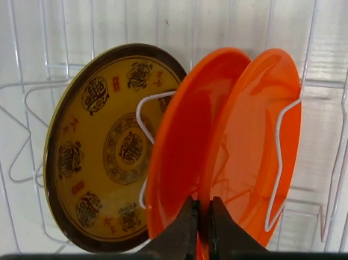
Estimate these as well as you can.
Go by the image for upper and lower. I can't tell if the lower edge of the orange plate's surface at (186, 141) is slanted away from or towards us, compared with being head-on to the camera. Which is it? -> Away.
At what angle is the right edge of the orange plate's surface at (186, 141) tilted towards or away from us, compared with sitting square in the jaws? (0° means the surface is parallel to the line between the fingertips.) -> Away by 52°.
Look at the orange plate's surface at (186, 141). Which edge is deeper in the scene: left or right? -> Right.
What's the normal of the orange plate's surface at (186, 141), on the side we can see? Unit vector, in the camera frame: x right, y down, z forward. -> x=0.73, y=0.13, z=-0.67
